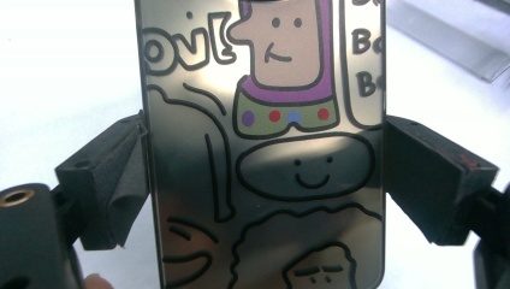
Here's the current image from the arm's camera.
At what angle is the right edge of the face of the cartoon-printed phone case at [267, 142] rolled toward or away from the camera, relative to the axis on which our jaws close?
8° away from the camera.
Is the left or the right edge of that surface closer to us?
The left edge.
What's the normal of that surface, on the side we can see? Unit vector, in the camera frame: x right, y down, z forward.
x=0.14, y=0.08, z=-0.99
